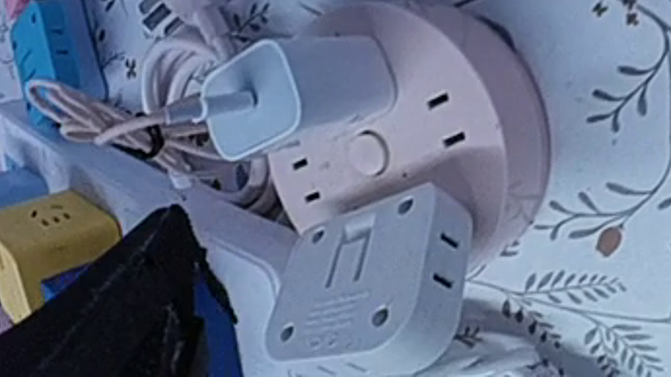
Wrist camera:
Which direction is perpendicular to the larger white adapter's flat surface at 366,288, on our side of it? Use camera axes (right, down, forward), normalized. x=-0.71, y=-0.54, z=-0.46
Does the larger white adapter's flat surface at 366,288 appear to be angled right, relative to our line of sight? Nope.
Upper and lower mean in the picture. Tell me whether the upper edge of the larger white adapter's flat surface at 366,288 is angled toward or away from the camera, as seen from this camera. Away.
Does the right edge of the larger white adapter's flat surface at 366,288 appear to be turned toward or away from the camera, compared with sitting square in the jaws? Toward.
